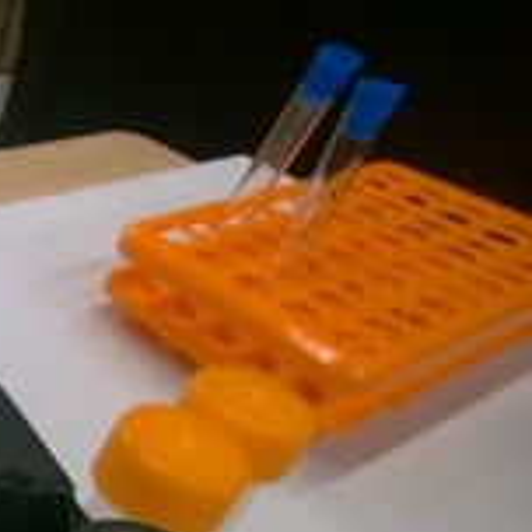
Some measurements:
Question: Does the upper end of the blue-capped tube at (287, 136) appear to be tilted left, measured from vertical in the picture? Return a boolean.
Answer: False

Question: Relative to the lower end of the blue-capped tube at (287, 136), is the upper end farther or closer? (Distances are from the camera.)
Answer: Closer.

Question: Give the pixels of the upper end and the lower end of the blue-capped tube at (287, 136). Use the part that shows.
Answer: (348, 47) and (233, 215)

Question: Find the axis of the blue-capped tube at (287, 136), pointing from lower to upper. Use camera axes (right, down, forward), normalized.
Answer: x=0.45, y=-0.69, z=-0.57

